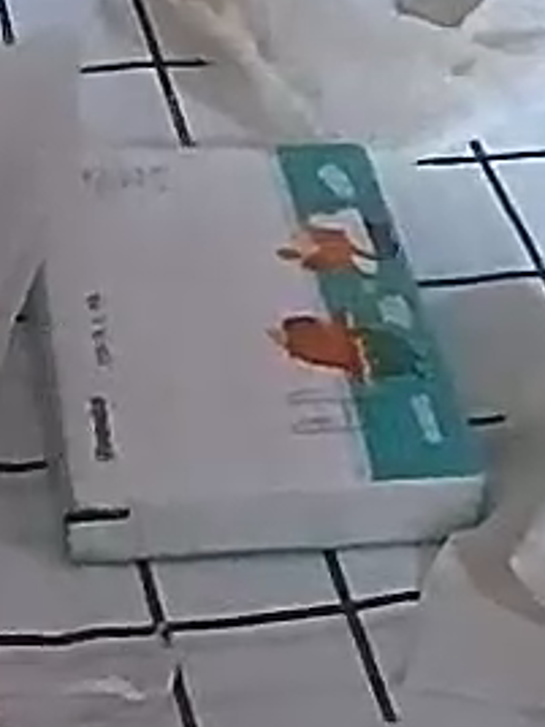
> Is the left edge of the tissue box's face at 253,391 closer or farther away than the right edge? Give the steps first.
Normal (right, down, forward): [0.11, -0.72, -0.68]
Result: Closer.
